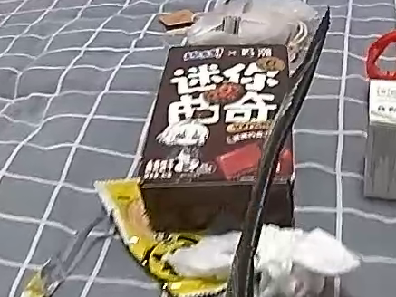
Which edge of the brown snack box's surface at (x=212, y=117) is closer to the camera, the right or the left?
right

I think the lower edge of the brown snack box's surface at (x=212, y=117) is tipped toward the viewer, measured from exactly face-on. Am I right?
yes

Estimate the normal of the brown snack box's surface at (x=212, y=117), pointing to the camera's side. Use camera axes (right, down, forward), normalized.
(-0.11, -0.75, -0.65)

